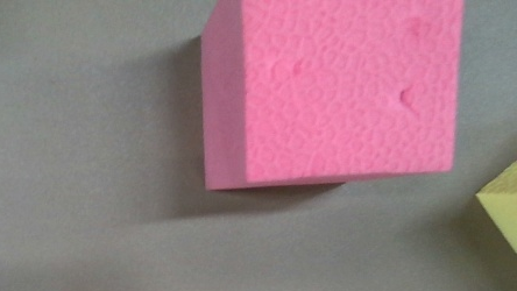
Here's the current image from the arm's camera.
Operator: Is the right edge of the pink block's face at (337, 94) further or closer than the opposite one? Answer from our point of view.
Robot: Further
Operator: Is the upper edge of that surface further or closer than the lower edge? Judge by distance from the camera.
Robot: Further
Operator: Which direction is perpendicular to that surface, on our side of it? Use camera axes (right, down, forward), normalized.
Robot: (0.30, -0.11, -0.95)
